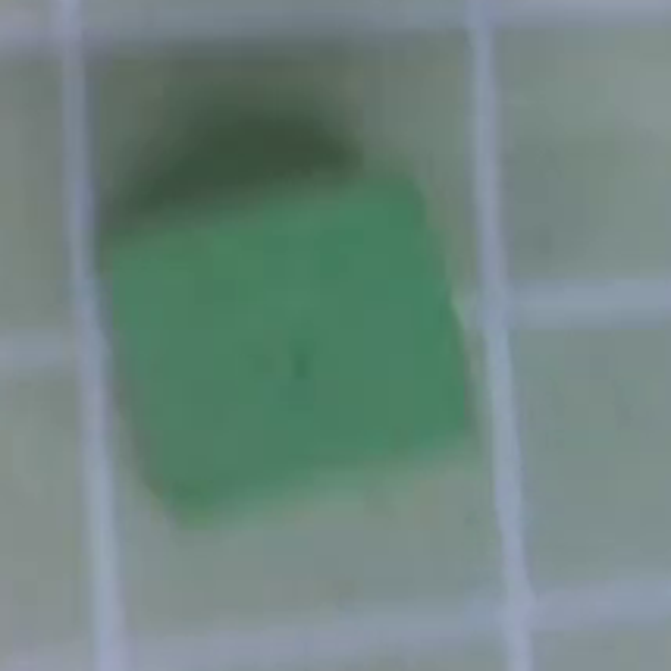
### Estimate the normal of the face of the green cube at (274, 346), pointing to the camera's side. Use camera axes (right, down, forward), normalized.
[0.14, 0.03, -0.99]

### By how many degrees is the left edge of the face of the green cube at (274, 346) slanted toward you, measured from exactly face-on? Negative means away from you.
7

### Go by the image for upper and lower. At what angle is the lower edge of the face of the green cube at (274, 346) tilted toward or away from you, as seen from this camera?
2 degrees away

